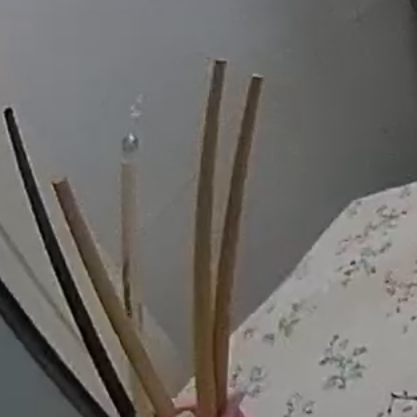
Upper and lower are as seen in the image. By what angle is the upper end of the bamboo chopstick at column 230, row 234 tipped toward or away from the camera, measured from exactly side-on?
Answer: 19° toward.
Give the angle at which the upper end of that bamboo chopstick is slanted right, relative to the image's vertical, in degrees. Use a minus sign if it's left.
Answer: 7
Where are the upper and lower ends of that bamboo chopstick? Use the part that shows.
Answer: column 257, row 74 and column 218, row 397
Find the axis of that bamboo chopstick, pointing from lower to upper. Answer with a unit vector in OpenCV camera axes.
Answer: (0.08, -0.96, -0.28)
